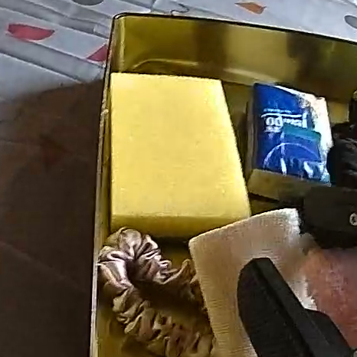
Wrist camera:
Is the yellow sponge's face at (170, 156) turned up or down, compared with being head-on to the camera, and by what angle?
up by 38°

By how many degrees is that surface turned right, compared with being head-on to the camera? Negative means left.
14

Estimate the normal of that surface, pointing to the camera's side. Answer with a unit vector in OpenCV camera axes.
[0.20, -0.57, -0.80]

